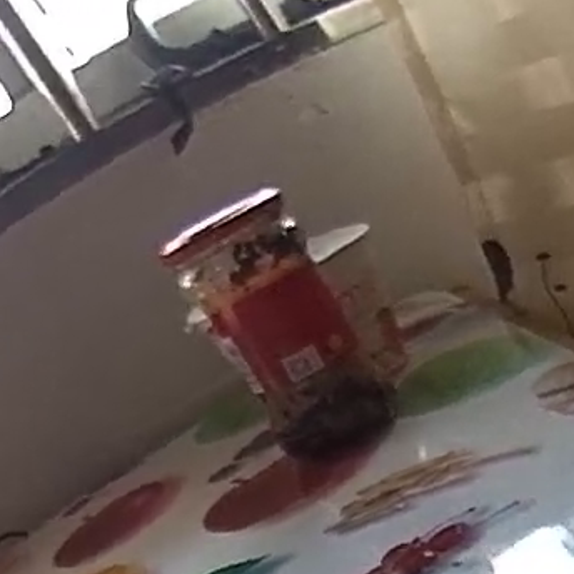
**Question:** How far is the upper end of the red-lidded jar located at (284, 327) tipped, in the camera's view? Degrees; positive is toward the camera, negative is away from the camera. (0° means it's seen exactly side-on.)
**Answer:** 10

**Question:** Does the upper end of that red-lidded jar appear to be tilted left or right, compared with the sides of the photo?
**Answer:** Left

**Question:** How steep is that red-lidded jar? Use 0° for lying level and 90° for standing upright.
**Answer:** 89 degrees

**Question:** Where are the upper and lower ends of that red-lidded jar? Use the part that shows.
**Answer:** (211, 214) and (355, 443)

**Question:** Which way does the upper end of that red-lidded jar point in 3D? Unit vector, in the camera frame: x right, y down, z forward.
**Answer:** [-0.50, -0.85, -0.14]

